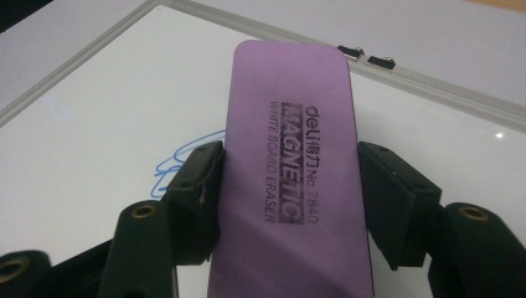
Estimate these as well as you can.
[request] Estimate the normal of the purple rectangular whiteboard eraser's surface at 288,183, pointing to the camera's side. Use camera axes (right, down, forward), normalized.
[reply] x=0.02, y=-0.39, z=-0.92
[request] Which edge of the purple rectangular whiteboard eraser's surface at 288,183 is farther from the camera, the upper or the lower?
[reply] Upper.
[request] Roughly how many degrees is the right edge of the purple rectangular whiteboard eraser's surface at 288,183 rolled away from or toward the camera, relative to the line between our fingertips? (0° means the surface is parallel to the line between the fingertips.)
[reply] 0°.
